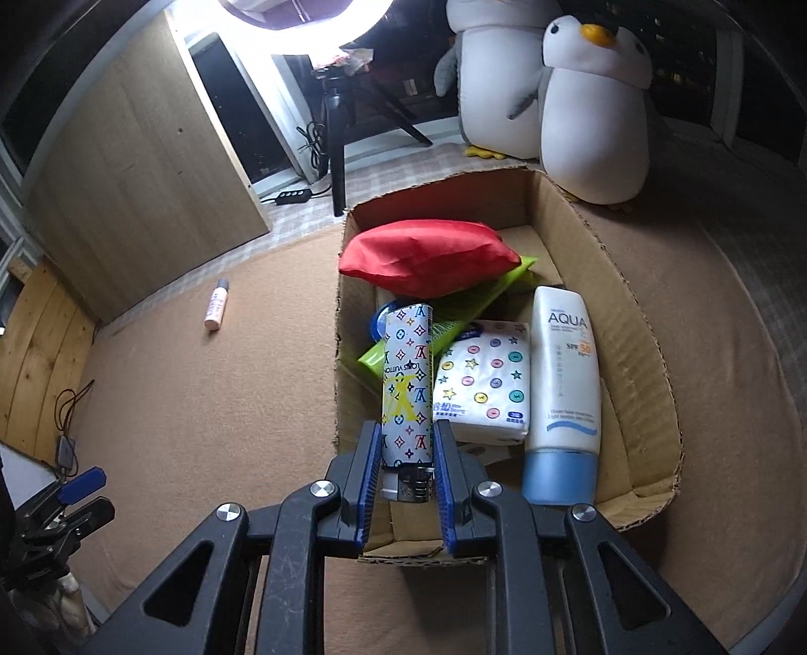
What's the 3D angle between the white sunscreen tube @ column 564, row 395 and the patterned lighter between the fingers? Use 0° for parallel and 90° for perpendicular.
13°
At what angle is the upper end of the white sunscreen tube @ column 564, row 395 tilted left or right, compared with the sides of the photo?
Right by 1°
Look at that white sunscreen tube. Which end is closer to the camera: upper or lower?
The lower end
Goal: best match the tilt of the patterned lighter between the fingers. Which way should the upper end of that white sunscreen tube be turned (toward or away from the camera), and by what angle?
Turn it toward the camera by 11°
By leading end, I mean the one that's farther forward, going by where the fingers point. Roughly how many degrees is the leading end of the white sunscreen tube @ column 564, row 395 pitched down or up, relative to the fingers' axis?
Up by 47°
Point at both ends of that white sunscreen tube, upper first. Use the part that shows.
column 559, row 285 and column 556, row 504
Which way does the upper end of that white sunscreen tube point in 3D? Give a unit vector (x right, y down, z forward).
[0.22, -0.82, 0.52]
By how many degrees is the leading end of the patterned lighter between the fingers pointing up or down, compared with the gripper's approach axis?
Up by 53°
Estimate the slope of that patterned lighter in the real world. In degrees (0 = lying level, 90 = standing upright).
6°
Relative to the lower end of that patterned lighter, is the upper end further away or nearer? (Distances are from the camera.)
Further away
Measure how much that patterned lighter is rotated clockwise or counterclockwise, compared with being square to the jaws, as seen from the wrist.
Clockwise by 2°
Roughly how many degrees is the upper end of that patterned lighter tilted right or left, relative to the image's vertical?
Right by 1°
